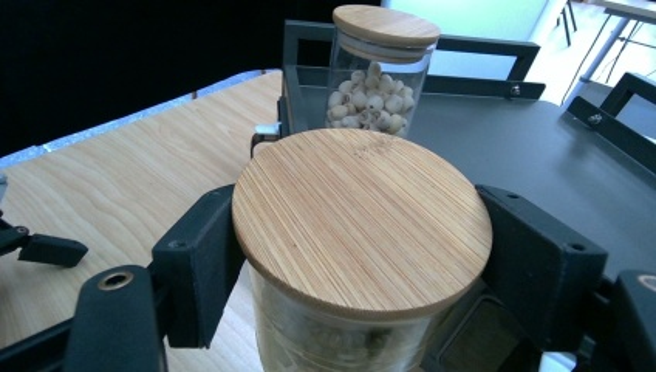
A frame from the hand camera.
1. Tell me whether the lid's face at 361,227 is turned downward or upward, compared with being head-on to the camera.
upward
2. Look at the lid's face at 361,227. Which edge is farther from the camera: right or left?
the right edge
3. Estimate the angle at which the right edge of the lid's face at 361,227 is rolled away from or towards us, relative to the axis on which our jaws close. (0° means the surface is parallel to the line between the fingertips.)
away from us by 4°
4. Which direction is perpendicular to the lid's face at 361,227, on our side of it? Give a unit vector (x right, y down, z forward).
x=0.07, y=-0.74, z=-0.67
